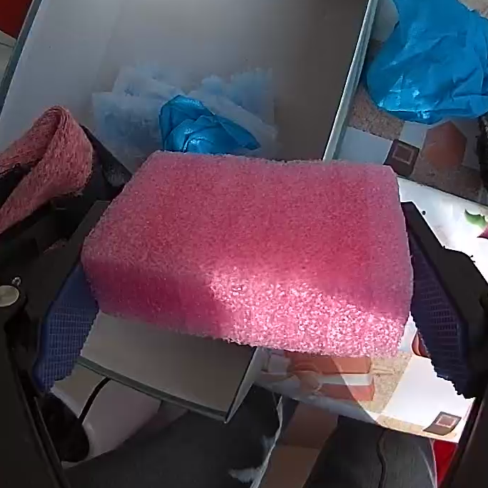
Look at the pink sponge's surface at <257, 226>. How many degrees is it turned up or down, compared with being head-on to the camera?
up by 45°
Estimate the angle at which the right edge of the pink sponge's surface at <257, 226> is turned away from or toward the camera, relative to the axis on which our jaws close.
toward by 3°
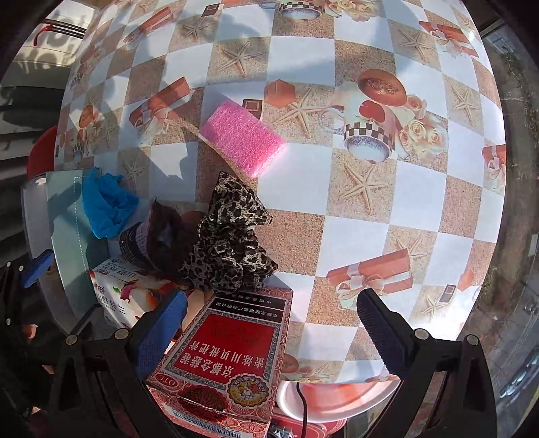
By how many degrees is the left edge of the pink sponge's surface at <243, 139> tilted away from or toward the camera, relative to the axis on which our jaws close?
away by 10°
